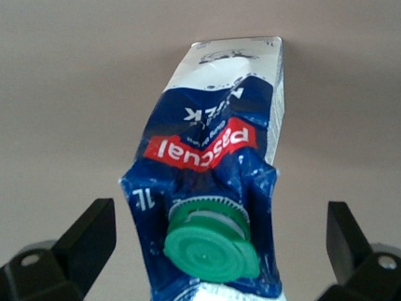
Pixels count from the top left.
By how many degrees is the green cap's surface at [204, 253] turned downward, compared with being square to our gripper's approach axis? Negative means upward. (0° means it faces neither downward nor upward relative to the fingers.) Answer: 18
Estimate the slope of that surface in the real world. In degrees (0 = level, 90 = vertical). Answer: 7°.
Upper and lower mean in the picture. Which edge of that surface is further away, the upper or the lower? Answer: Lower.
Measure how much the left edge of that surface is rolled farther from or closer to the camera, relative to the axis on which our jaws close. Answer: Farther by 11°.
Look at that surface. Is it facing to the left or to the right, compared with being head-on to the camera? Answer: Left.
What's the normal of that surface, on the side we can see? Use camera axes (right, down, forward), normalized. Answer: [-0.29, 0.58, -0.76]
